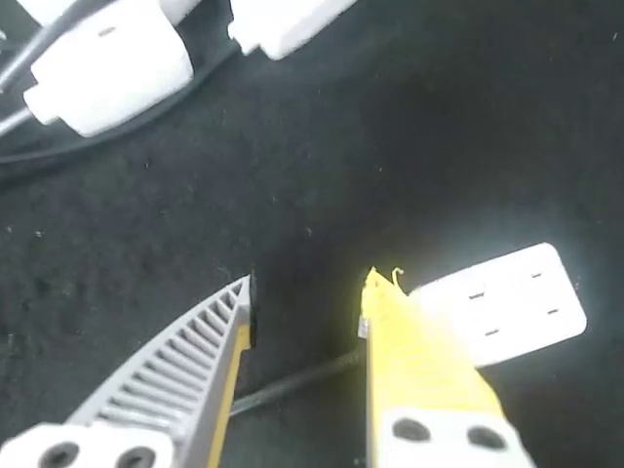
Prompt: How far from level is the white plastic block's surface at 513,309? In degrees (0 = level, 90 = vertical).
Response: 3 deg.

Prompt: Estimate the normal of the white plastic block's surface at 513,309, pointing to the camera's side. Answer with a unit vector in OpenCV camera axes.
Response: (0.04, -0.21, -0.98)

